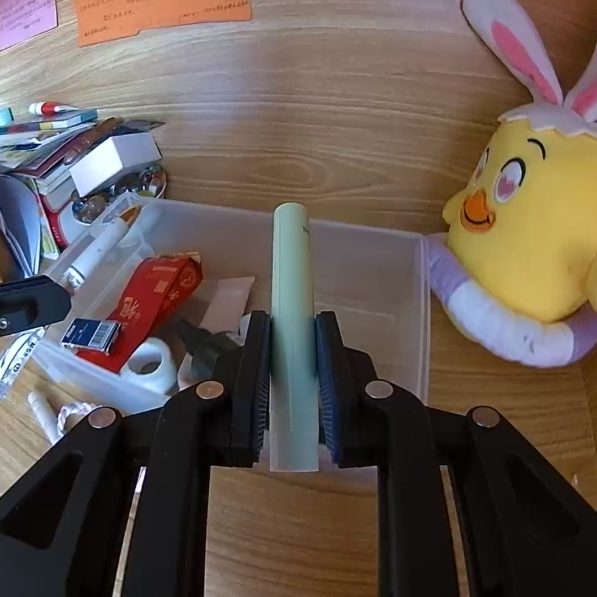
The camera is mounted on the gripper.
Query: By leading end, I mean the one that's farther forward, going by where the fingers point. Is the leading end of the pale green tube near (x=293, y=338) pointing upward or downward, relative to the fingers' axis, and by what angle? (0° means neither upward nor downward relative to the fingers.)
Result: Up by 38°
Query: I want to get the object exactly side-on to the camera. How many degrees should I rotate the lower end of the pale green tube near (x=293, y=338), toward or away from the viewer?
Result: Turn it away from the viewer by 24°
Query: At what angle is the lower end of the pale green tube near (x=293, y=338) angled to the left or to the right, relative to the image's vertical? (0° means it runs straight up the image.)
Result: Right by 1°
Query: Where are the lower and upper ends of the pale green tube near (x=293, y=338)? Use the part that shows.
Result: (x=294, y=472) and (x=291, y=202)
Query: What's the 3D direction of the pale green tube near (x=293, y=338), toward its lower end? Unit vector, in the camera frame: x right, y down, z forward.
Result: (0.02, 0.89, -0.46)
